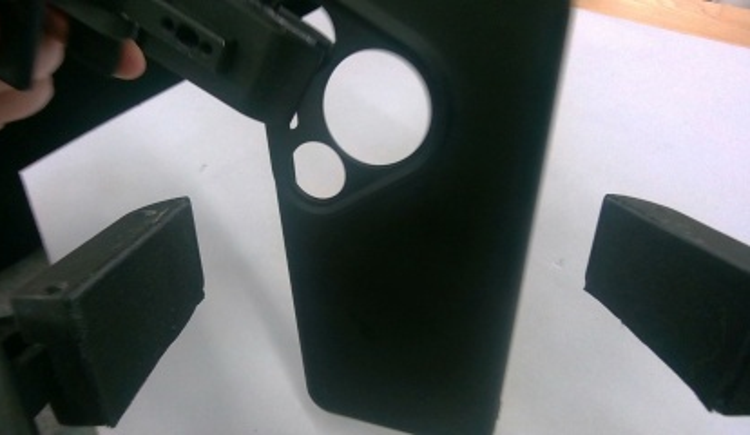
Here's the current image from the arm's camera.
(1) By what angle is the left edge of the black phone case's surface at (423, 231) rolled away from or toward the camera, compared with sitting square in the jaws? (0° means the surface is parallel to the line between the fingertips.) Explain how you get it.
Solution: Normal (right, down, forward): x=-0.29, y=0.48, z=-0.83
Line between the fingertips: x=1.00, y=0.01, z=0.03
Result: 18° away.
